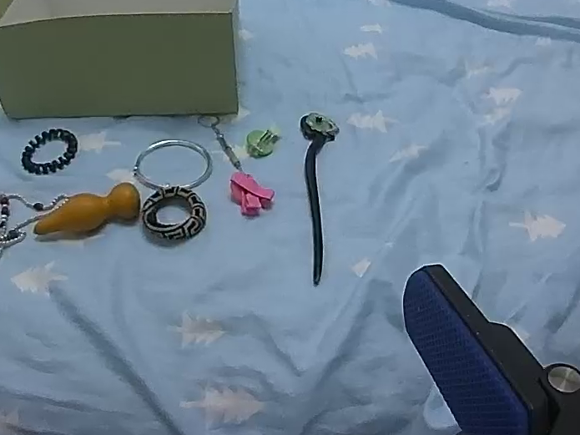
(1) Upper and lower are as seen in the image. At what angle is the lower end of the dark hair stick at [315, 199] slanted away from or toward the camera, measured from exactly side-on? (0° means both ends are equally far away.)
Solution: 44 degrees toward the camera
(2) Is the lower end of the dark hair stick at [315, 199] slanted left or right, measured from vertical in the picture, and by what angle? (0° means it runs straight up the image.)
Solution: 2 degrees right
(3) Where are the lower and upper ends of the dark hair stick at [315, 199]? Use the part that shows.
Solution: [316, 285] and [311, 113]
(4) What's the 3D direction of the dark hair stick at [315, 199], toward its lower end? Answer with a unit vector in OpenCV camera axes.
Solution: x=-0.01, y=0.76, z=-0.65
